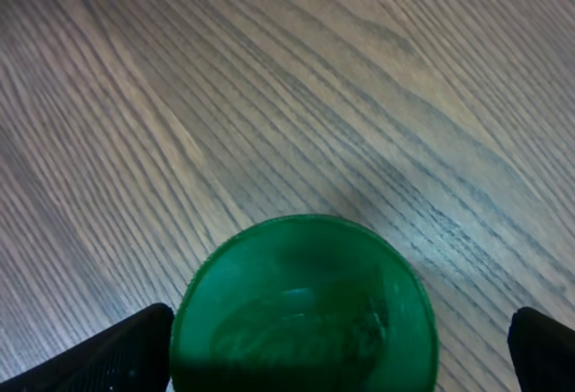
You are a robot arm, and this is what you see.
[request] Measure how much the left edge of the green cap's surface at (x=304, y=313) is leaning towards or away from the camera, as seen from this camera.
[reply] 5° away
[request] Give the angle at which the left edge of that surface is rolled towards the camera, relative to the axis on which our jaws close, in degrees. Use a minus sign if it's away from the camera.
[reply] 2
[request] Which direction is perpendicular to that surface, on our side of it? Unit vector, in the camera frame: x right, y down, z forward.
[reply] [-0.14, -0.14, -0.98]
